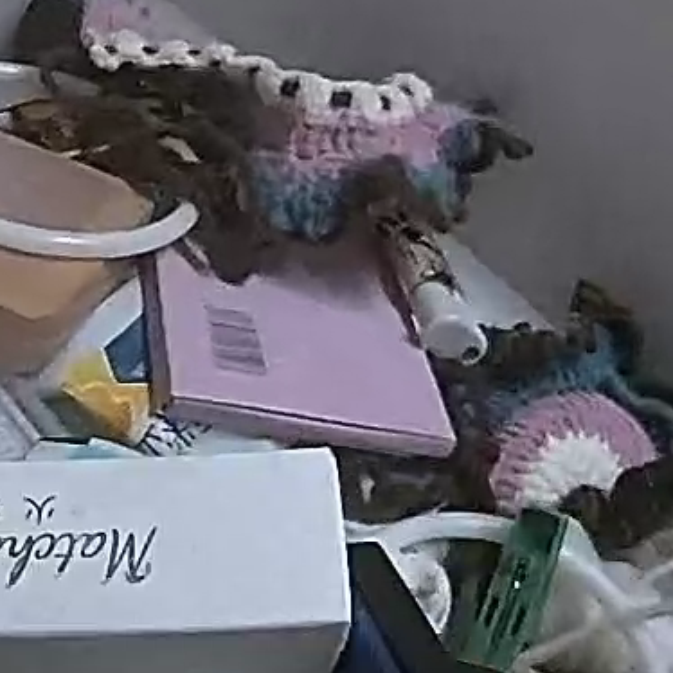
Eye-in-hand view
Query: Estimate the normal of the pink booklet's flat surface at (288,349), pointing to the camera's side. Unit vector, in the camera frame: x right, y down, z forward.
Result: (0.37, -0.74, -0.56)
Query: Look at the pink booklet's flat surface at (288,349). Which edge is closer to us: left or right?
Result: the left edge
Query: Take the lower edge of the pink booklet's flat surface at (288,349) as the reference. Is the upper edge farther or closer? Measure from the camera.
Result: farther
